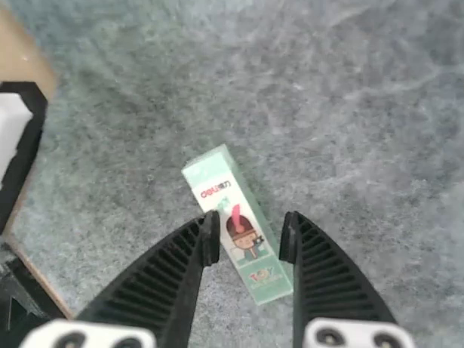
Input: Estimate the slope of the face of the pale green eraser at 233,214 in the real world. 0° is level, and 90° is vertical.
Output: 3°
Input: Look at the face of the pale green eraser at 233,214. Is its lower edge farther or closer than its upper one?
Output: farther
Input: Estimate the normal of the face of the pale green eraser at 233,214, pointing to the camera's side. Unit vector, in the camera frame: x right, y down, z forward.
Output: x=-0.08, y=0.26, z=-0.96
